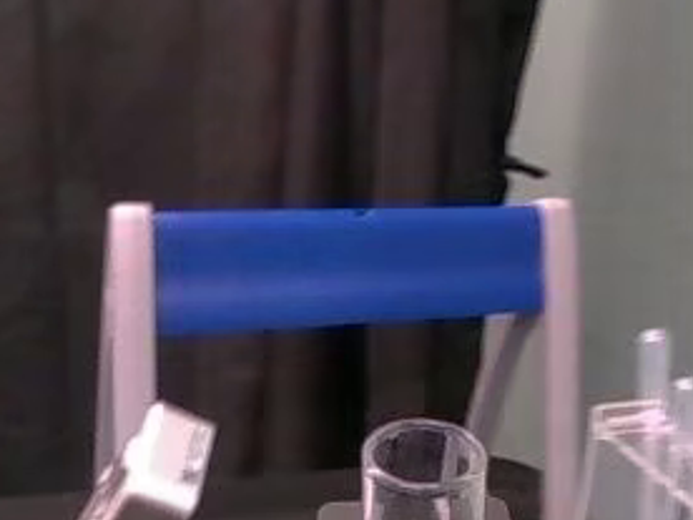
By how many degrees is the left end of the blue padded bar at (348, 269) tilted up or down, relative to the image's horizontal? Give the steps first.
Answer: Ends: left (155, 281); right (540, 258)
Result: 3 deg down
